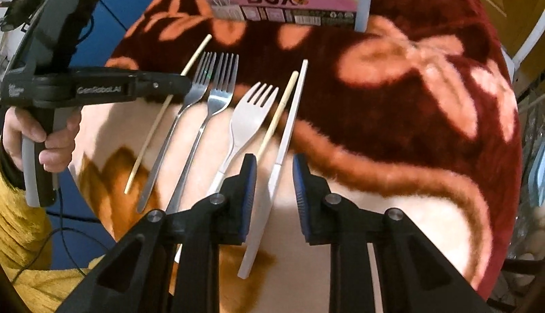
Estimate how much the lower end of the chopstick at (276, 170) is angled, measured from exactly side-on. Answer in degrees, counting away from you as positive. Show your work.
Ends: lower (241, 278); upper (307, 59)
Axis, upper to lower (right, down, forward): [-0.28, 0.95, -0.09]
Result: -2
